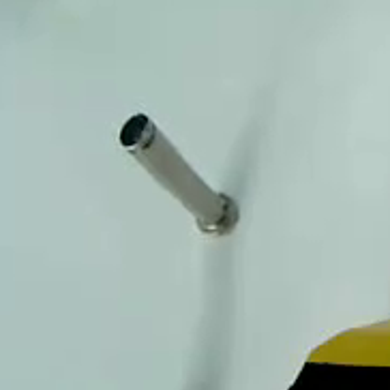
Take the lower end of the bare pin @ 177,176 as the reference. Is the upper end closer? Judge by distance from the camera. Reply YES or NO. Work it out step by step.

Ends: upper 128,120; lower 229,229
Axis, lower to upper (right, down, forward): x=-0.44, y=-0.43, z=-0.79
Result: YES

